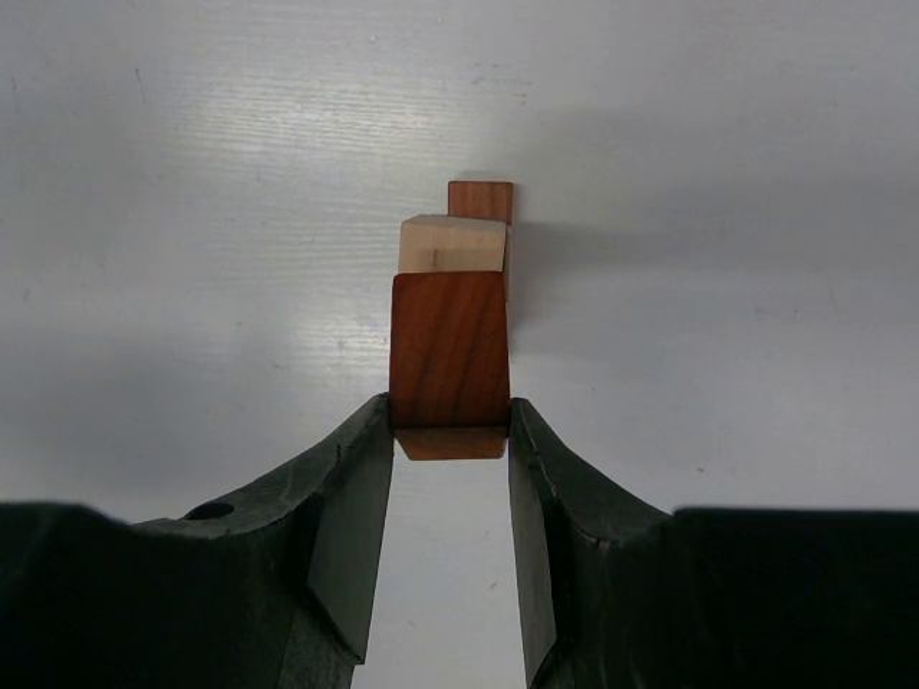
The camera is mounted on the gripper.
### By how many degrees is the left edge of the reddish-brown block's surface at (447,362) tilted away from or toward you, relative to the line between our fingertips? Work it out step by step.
Normal (right, down, forward): [0.00, -0.29, -0.96]
Line between the fingertips: [1.00, 0.00, -0.03]
Result: toward me by 2 degrees

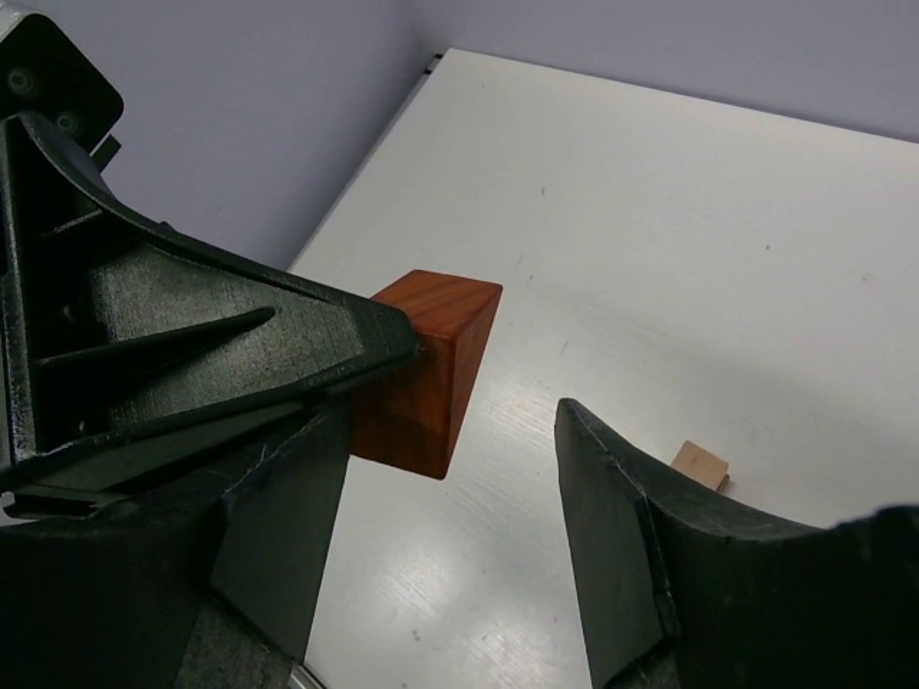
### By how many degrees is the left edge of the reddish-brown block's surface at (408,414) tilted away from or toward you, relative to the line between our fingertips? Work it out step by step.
Normal (right, down, forward): [-0.23, 0.34, -0.91]
Line between the fingertips: [1.00, 0.00, -0.03]
Result: away from me by 11 degrees

